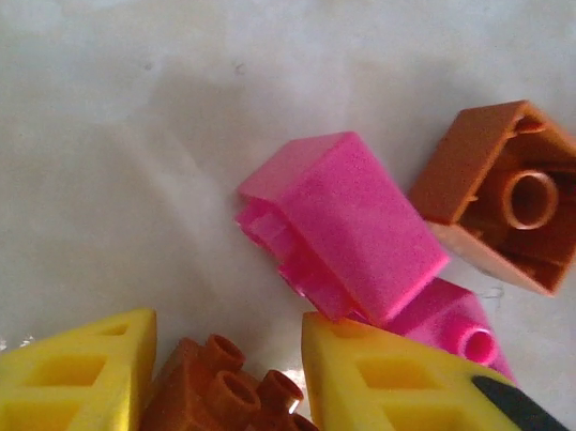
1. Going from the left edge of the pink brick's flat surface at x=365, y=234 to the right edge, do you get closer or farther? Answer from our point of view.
farther
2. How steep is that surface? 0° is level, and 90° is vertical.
6 deg
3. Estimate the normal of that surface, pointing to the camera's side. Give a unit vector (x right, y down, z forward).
(0.25, 0.05, -0.97)
